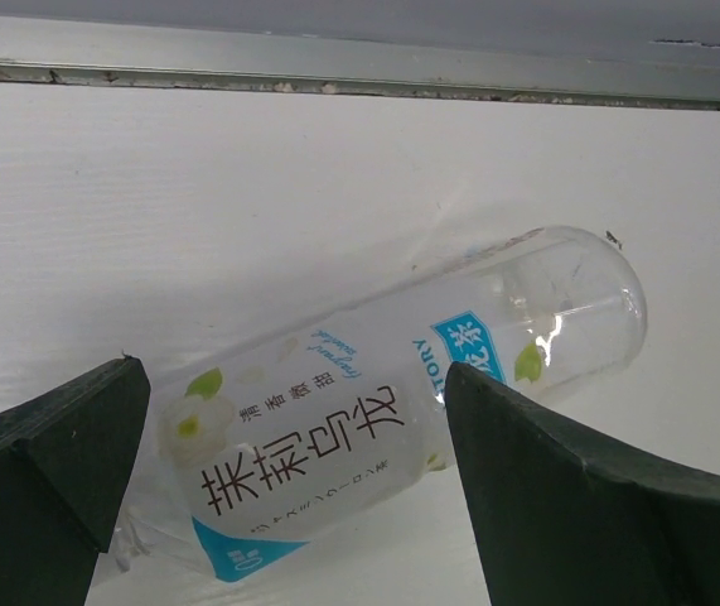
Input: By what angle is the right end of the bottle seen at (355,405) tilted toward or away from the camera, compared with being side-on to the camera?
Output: Away by 21°
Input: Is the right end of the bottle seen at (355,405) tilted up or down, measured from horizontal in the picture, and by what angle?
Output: Up by 30°
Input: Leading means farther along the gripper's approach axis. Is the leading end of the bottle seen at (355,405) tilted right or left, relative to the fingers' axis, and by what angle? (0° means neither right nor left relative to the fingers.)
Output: Right by 58°
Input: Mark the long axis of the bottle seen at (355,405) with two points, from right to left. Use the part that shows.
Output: (618,251) and (86,561)
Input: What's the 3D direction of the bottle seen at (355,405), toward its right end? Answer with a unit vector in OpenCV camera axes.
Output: (0.83, -0.43, 0.37)
